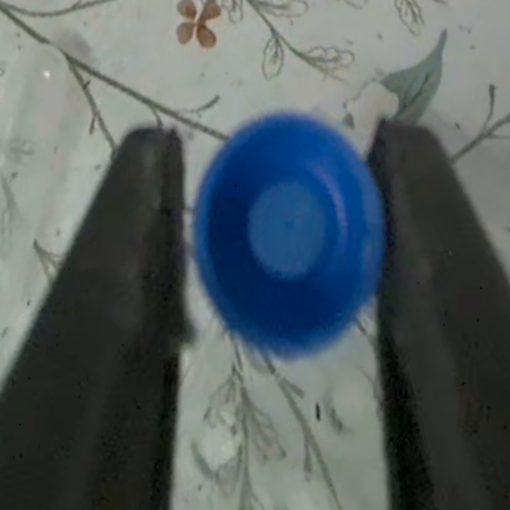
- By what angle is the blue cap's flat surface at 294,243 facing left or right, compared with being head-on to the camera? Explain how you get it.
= Normal (right, down, forward): x=-0.10, y=0.19, z=-0.98
Result: Left by 4°.
